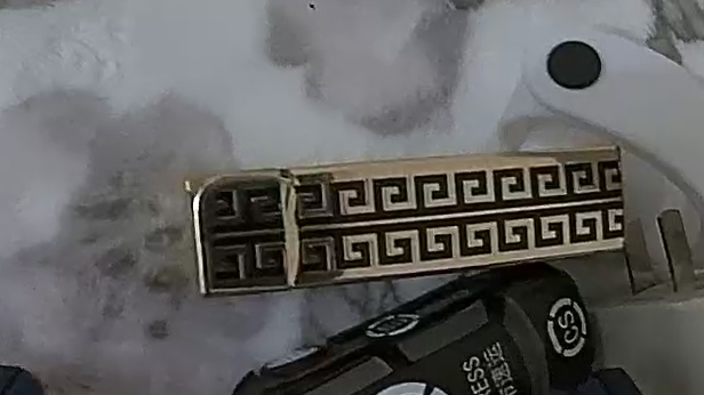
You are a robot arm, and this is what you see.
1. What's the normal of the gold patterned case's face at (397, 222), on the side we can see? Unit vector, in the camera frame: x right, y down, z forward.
x=0.20, y=0.00, z=-0.98
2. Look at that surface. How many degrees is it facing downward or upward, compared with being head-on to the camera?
down by 2°
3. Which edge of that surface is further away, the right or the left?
right
